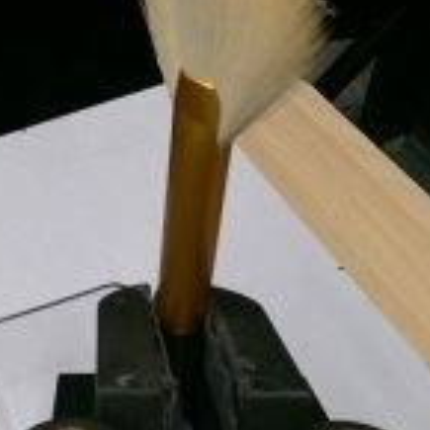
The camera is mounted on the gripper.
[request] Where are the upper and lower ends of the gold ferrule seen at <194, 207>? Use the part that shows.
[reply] <206, 73> and <183, 334>
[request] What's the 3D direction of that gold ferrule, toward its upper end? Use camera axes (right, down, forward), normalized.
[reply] (0.09, -0.94, -0.34)
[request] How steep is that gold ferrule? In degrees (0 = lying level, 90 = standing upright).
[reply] 65°.
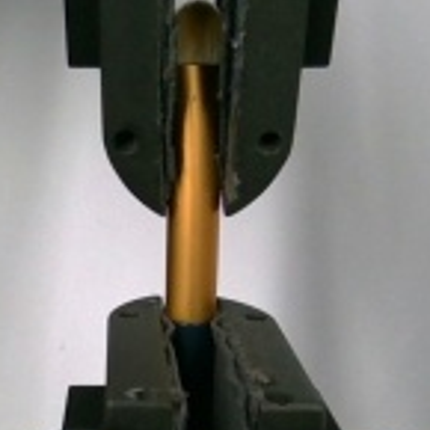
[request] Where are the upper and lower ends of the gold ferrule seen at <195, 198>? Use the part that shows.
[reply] <201, 66> and <188, 322>
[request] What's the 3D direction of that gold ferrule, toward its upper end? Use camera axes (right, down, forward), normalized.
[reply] (0.05, -1.00, -0.06)
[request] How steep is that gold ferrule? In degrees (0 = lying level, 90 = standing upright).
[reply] 35°.
